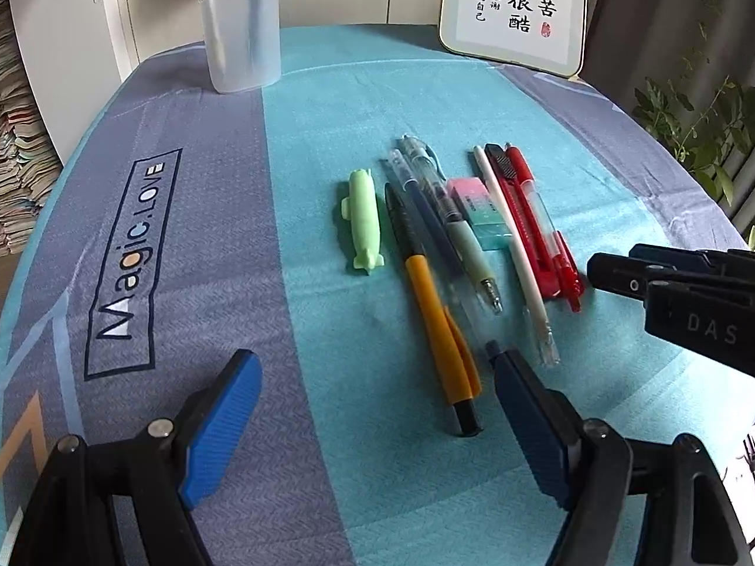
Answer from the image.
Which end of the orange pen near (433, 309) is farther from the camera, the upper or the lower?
The upper end

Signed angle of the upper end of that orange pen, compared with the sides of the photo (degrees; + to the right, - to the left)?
-21

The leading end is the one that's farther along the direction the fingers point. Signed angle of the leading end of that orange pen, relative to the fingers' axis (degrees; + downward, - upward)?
-36

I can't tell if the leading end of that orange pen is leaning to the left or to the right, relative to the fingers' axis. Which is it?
To the left

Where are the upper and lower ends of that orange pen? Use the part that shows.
(384, 184) and (478, 433)

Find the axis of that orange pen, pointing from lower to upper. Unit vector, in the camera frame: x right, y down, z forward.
x=-0.23, y=-0.80, z=0.56

